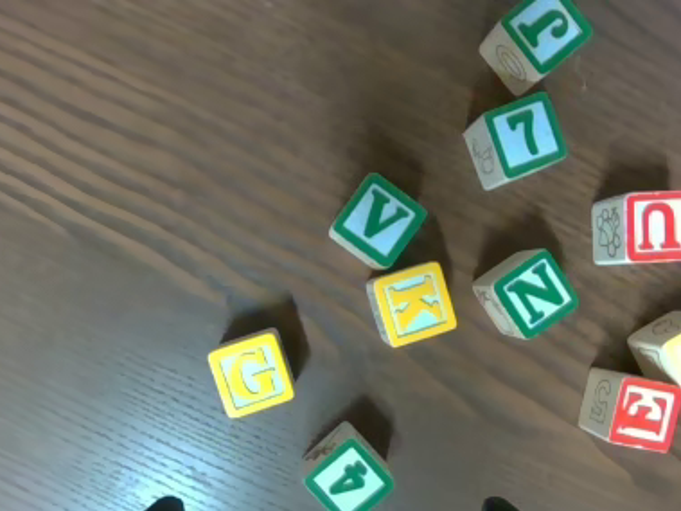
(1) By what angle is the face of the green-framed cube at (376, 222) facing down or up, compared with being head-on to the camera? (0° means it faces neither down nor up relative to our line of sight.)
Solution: 7 degrees up
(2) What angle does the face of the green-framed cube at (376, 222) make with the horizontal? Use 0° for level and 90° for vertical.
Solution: 1 degree
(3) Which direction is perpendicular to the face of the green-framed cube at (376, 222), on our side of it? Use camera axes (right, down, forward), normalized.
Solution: (0.06, -0.06, -1.00)
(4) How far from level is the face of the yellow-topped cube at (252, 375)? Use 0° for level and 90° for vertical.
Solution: 1 degree
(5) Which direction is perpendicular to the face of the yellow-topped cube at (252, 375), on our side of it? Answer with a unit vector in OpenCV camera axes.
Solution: (0.06, -0.06, -1.00)
